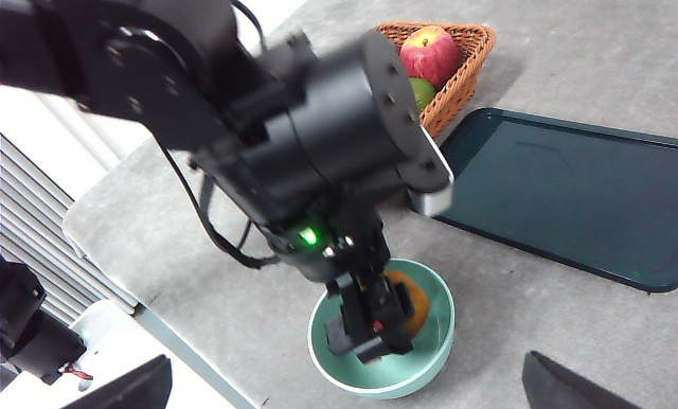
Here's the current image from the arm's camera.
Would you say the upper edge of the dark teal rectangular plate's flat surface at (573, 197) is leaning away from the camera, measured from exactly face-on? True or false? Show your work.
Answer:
Normal (right, down, forward): (-0.35, -0.67, -0.66)
Result: true
